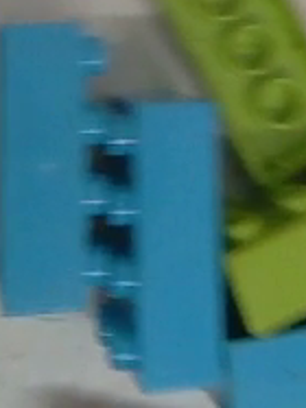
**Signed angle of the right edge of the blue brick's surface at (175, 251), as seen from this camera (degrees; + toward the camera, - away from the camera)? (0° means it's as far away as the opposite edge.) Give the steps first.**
Normal (right, down, forward): x=0.25, y=0.19, z=-0.95
Result: -16

